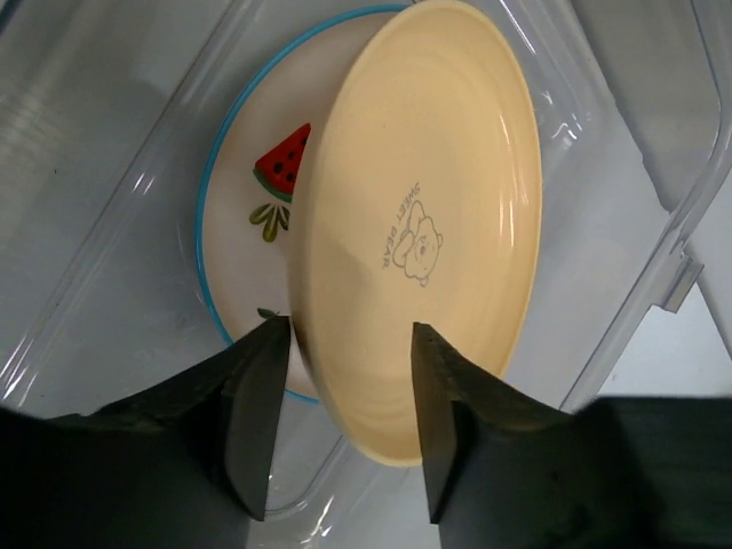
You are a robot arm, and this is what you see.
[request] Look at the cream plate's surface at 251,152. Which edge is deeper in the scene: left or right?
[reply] The right edge.
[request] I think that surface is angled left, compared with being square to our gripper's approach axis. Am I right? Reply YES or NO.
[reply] NO
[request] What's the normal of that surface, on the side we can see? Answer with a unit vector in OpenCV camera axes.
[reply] [0.49, 0.27, -0.83]
